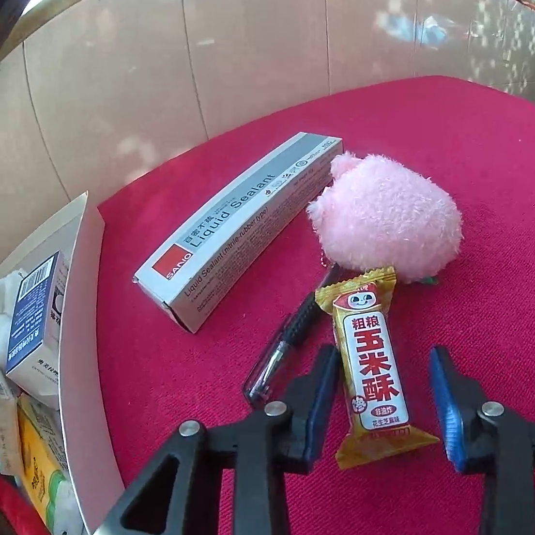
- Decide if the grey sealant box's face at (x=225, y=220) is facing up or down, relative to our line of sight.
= up
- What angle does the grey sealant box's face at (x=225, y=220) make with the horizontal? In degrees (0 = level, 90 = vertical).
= 1 degree
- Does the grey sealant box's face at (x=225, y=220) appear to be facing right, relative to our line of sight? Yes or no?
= no
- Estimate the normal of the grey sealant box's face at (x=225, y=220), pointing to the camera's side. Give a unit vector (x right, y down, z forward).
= [-0.26, -0.65, -0.72]
